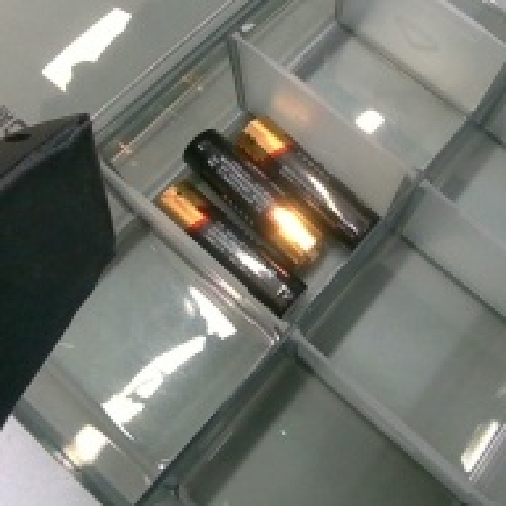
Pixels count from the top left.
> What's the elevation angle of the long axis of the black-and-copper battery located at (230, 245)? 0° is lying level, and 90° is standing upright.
1°
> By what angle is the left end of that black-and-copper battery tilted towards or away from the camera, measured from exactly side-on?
away by 13°
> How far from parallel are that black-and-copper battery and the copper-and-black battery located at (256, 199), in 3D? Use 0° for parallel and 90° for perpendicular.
2°
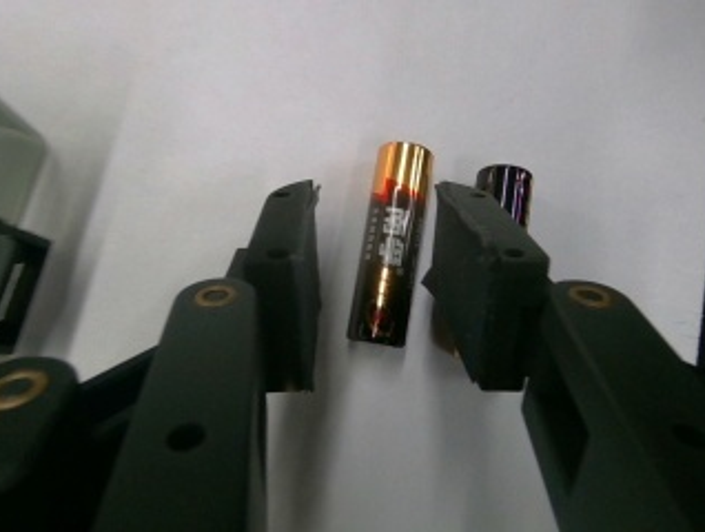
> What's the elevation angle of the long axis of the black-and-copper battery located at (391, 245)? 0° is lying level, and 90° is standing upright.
2°
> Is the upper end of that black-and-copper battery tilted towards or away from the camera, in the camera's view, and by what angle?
away by 12°
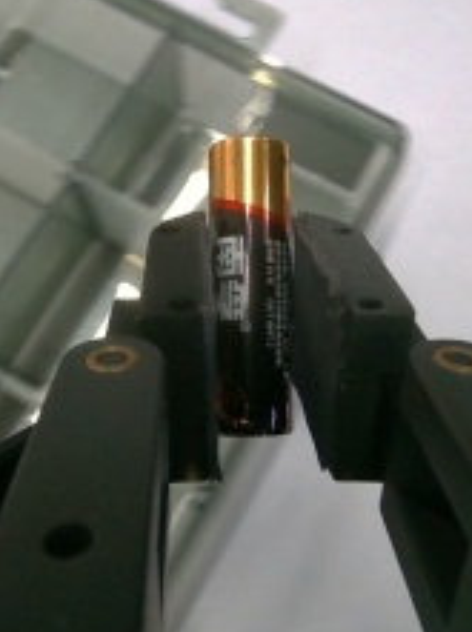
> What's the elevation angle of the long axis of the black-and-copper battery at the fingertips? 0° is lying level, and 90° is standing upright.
16°
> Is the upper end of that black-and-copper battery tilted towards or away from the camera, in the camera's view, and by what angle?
0°
